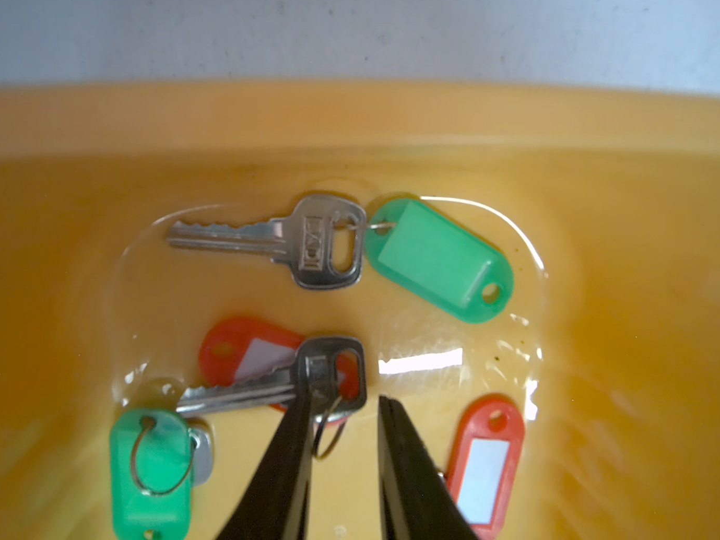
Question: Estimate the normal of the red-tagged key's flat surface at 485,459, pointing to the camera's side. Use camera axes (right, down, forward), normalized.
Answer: (0.18, 0.27, -0.95)

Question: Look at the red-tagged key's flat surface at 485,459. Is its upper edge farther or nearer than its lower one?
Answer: nearer

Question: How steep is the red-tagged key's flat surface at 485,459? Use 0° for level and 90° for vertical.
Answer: 2°

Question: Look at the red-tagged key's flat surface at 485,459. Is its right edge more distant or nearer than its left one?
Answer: more distant

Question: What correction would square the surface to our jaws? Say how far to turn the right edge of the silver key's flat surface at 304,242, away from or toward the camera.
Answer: turn it toward the camera by 4°

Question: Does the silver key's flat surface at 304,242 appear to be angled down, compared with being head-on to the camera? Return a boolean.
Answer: true

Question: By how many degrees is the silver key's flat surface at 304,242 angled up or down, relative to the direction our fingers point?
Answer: up by 15°

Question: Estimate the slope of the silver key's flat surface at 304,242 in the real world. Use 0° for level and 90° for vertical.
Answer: 3°

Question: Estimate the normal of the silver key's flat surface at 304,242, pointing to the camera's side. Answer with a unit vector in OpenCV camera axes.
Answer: (0.12, 0.34, -0.93)

